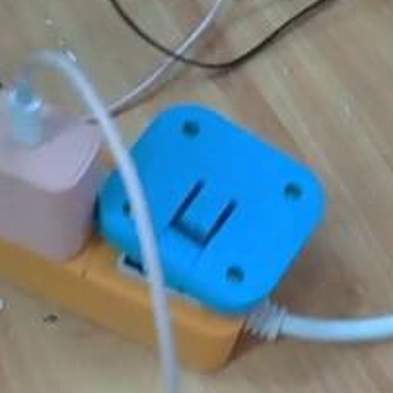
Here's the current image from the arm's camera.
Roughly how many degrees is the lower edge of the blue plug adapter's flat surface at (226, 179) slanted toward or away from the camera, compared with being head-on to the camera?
Toward by 31°.

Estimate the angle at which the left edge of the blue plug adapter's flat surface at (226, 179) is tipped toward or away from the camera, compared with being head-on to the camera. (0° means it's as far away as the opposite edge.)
0°.

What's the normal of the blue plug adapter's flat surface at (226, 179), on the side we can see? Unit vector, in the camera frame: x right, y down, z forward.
x=-0.03, y=-0.51, z=-0.86

